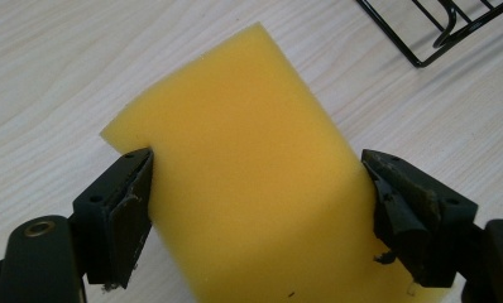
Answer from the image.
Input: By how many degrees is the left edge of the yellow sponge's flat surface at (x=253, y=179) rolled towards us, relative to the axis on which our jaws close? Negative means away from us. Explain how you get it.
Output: Normal (right, down, forward): [-0.03, -0.29, -0.96]
Line between the fingertips: [1.00, 0.00, 0.06]
Result: -5
